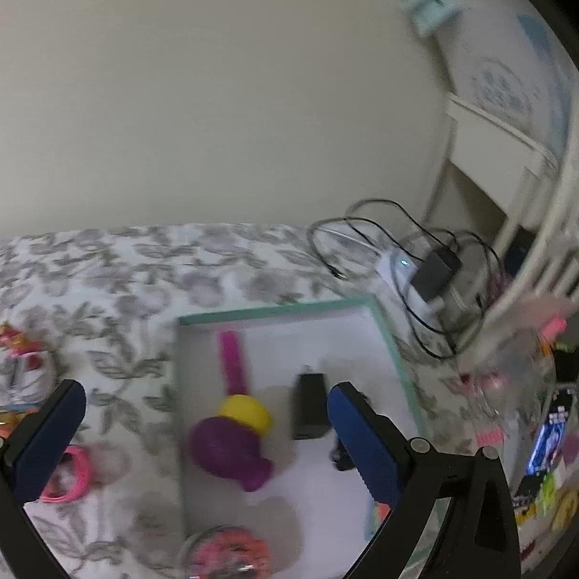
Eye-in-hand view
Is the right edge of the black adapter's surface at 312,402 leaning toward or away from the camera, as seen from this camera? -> Away.
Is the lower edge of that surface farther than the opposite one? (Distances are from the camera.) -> No.
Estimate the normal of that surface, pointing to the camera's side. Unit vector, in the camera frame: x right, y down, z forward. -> [0.13, -0.73, -0.67]
